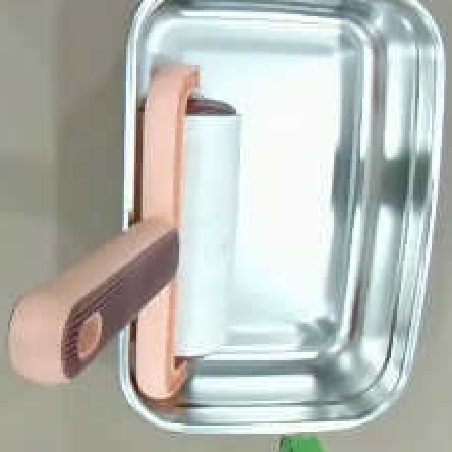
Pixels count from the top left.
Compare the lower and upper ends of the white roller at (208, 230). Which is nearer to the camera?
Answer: the upper end
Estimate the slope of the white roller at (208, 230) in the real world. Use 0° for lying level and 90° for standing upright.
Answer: 2 degrees
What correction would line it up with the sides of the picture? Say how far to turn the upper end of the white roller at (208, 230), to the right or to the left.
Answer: turn it to the left by 2 degrees
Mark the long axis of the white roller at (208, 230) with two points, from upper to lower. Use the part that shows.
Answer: (212, 102) and (201, 358)
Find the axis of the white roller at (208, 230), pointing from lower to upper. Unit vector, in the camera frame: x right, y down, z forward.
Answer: [0.05, -0.98, -0.18]
